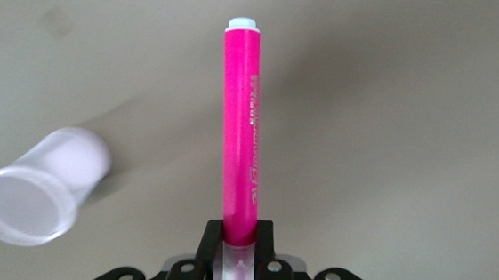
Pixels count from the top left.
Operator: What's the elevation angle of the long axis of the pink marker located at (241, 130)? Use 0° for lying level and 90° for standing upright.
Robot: 17°
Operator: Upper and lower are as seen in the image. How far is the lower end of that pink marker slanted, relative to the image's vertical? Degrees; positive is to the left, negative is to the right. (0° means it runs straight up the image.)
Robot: 1
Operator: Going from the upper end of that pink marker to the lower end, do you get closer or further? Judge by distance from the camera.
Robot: further
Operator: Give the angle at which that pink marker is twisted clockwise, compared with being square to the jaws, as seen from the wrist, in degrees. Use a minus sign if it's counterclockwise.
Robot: 2
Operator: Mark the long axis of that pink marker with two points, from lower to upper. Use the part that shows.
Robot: (240, 245) and (242, 18)
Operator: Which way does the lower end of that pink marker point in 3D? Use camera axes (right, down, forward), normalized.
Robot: x=-0.01, y=0.98, z=0.19
